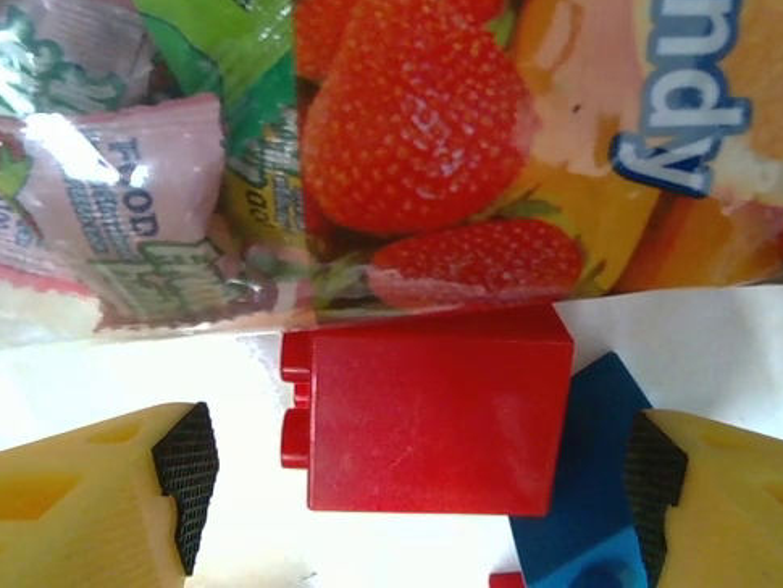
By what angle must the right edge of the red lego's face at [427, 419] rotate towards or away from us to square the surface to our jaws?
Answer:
turn it towards us by 2 deg
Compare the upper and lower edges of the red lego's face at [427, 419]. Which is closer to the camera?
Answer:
the upper edge
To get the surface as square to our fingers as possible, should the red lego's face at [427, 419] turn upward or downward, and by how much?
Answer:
turn it downward by 12 deg
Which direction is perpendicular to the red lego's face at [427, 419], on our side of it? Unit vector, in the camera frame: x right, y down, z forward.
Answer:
[-0.01, 0.38, -0.93]
